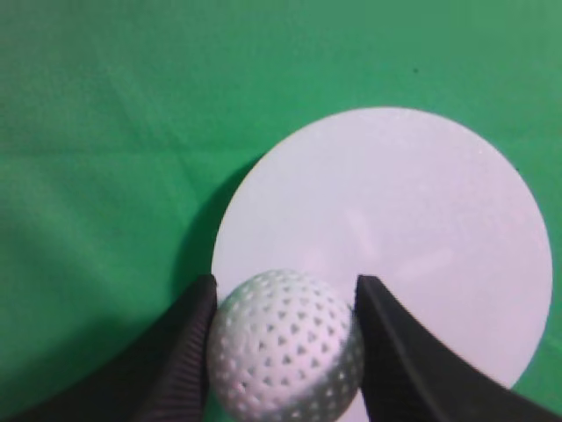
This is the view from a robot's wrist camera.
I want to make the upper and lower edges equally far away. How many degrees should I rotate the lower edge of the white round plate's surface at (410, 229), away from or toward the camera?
turn it 7 deg toward the camera
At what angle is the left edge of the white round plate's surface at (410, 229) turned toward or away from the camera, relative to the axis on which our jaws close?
2 deg away
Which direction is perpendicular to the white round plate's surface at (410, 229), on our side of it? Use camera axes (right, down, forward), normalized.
x=-0.05, y=0.08, z=-1.00
